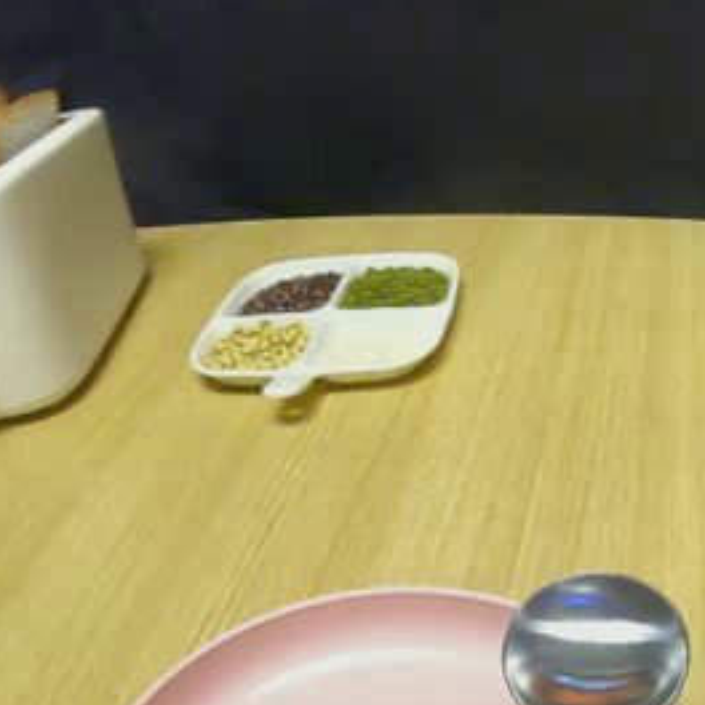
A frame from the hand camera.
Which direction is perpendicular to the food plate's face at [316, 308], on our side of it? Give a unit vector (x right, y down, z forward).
(-0.17, -0.83, -0.54)

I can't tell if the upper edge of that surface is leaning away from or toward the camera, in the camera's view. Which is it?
away

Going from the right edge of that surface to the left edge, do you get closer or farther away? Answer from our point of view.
farther away

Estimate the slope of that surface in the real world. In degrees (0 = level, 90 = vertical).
3°

